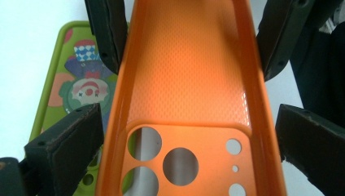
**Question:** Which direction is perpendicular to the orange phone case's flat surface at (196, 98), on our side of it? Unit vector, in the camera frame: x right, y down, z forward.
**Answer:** x=-0.01, y=-0.40, z=-0.92

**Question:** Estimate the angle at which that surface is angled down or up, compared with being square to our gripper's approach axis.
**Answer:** Up by 42°.

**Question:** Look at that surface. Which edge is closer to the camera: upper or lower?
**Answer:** The lower edge.

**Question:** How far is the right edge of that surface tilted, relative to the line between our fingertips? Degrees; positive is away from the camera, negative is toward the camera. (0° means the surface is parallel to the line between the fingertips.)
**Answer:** -1

